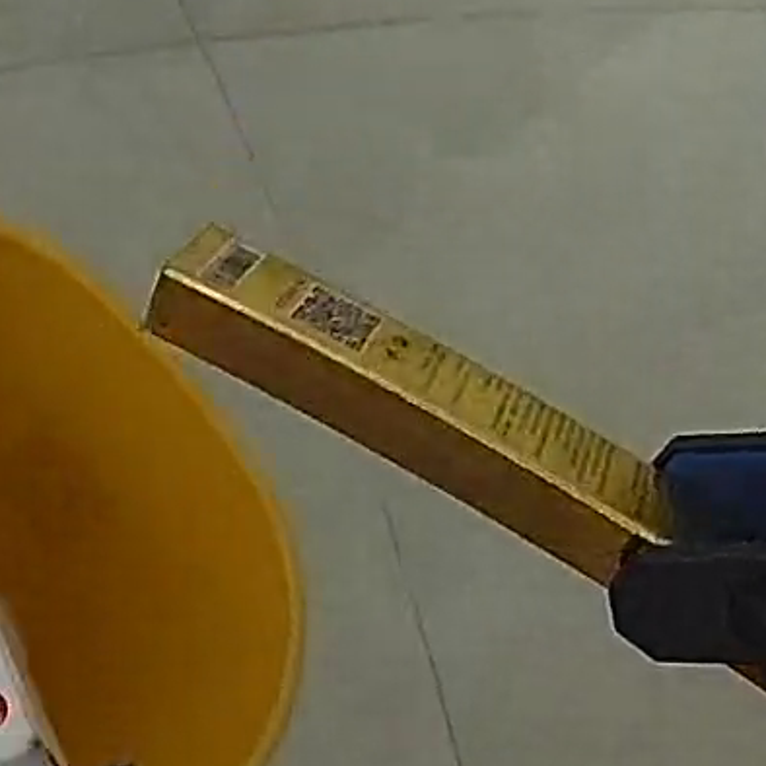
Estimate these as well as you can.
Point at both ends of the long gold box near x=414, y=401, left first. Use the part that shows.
x=163, y=262 and x=655, y=552
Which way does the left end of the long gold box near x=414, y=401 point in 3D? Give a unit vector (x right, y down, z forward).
x=-0.88, y=-0.48, z=0.03
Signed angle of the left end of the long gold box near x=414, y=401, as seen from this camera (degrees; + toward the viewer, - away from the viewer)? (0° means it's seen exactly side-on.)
0
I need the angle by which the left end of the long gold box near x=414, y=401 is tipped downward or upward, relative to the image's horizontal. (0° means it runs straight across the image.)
31° upward
